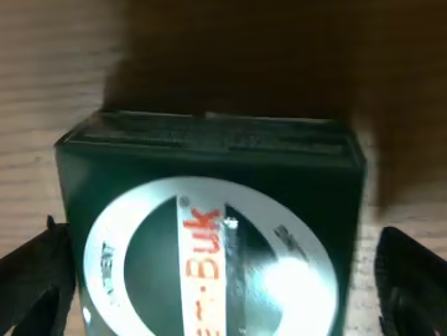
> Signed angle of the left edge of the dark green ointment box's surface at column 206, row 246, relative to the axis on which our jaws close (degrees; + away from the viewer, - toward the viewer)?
7
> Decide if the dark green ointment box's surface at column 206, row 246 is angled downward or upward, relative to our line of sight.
Downward.
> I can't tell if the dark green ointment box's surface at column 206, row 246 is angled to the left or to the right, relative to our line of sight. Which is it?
To the left.
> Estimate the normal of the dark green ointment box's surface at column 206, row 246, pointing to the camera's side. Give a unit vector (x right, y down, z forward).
[-0.13, 0.41, -0.90]
